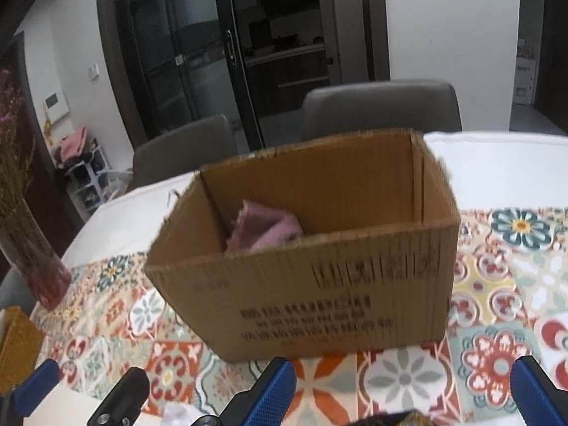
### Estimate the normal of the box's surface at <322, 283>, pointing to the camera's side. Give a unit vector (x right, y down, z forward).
x=-0.14, y=0.61, z=-0.78

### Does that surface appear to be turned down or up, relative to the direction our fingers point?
down

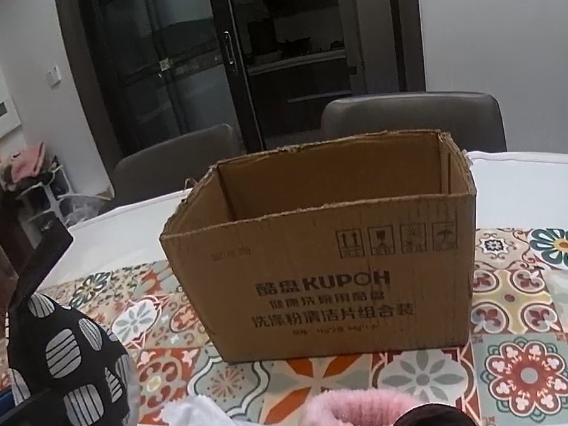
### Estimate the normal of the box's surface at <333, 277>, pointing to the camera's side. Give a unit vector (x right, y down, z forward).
x=-0.19, y=0.51, z=-0.84

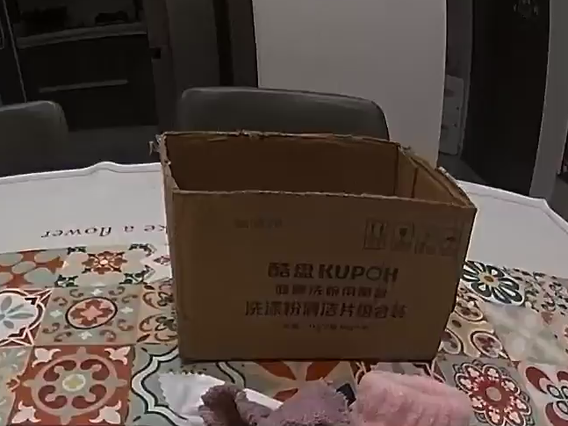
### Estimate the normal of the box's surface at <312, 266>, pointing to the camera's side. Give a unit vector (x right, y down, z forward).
x=0.20, y=0.44, z=-0.88

